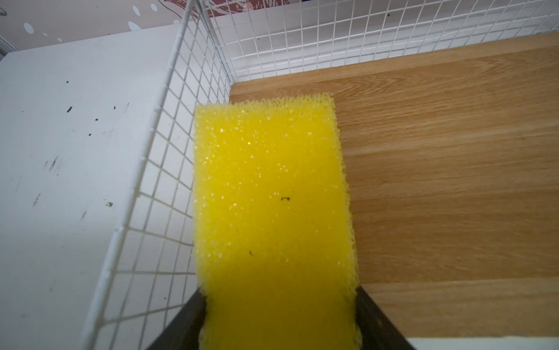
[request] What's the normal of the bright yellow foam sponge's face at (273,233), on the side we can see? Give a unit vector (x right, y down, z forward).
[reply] (0.03, -0.21, -0.98)
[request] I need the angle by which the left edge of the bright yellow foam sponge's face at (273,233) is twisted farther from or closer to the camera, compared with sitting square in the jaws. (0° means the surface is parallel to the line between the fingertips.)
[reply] 0 degrees
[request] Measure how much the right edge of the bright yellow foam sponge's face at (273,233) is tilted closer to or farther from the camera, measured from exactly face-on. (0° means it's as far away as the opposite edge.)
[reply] 0 degrees
